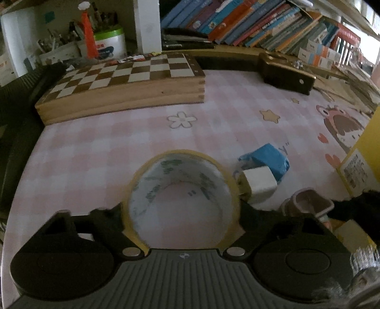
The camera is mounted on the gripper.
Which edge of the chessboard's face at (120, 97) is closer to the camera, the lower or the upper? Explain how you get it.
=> Normal (right, down, forward): x=0.15, y=0.67, z=-0.72
Result: The upper edge.
